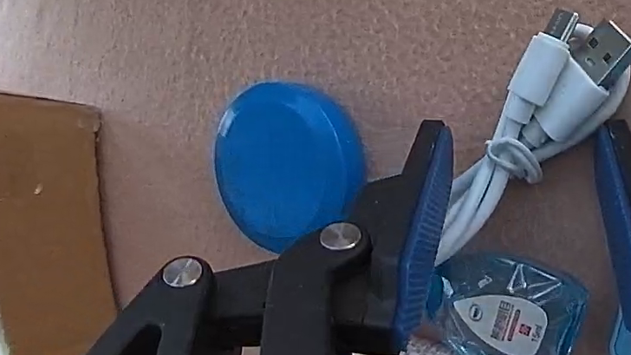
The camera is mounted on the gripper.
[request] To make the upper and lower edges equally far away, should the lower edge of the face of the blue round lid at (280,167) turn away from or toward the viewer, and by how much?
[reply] turn it toward the viewer by 6 degrees
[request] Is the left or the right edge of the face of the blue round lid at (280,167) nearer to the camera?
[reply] right
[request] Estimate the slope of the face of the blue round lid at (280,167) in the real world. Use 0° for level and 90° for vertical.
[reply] 2 degrees
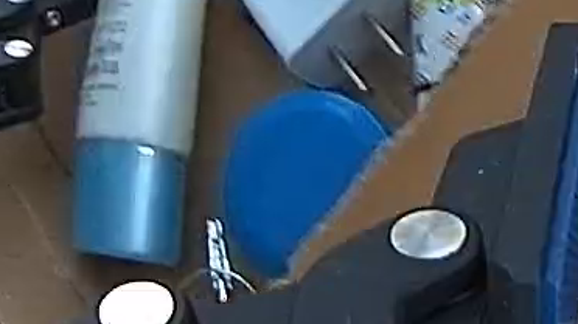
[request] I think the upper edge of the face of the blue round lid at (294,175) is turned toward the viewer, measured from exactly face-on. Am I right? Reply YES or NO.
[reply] NO
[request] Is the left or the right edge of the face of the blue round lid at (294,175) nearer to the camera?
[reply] right
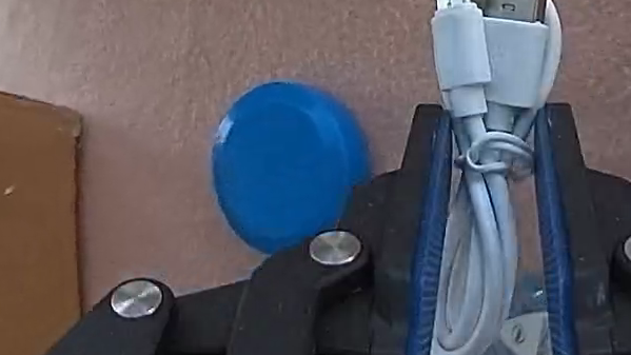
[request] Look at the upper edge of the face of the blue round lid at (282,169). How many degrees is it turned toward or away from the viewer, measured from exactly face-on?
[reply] away by 1 degree
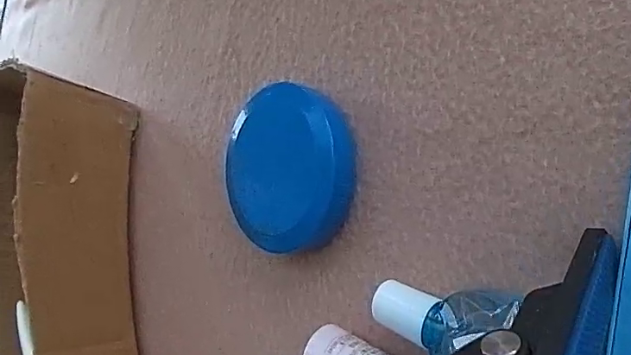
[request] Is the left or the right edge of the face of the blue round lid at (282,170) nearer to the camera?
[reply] right
